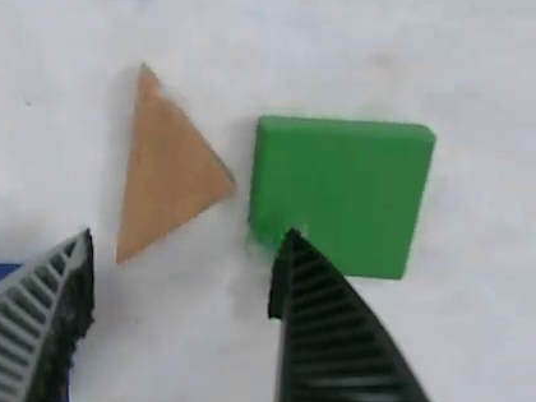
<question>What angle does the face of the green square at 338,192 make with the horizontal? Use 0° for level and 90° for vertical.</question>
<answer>1 degree</answer>
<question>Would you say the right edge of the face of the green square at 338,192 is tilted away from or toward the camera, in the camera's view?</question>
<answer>away from the camera</answer>
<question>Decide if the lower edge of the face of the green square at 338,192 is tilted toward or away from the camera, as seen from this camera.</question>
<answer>away from the camera</answer>
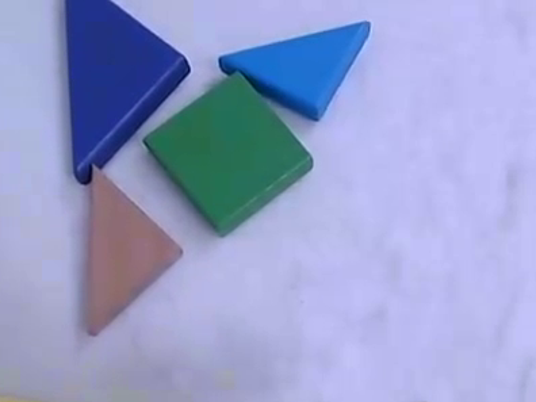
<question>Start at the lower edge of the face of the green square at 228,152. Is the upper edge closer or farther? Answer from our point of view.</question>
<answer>farther</answer>
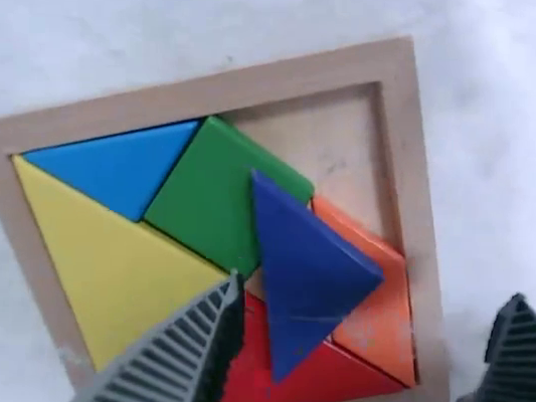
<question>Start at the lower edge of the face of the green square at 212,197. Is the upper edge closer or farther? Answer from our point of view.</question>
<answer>closer</answer>
